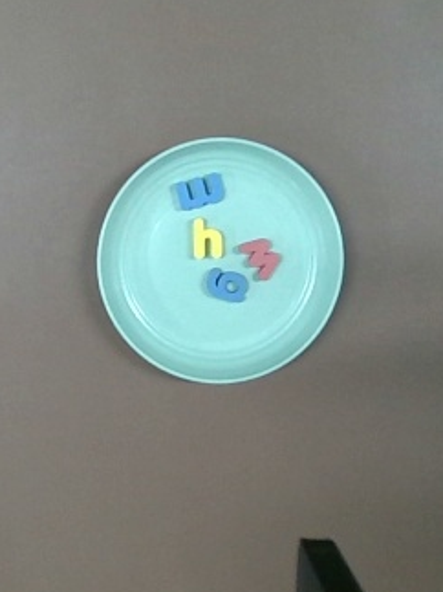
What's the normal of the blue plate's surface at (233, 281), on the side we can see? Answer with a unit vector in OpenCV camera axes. (0.08, 0.12, -0.99)
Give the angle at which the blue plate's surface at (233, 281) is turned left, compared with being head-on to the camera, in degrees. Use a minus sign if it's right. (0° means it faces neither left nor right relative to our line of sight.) -5
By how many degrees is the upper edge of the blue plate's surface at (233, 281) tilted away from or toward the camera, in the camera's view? 6° toward the camera
